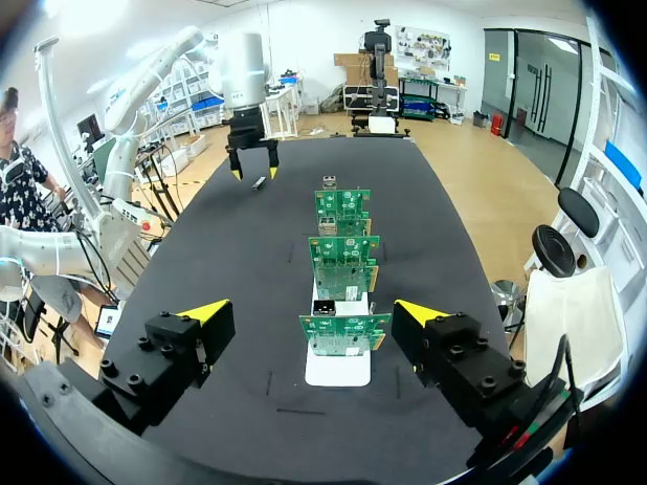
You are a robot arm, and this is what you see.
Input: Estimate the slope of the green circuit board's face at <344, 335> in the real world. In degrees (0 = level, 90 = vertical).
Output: 90 degrees.
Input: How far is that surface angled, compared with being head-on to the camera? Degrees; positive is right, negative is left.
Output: 0
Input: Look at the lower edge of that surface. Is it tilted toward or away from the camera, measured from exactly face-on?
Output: Away from the camera.
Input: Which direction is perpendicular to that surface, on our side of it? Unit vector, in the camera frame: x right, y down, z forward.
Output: [-0.05, 0.74, -0.67]
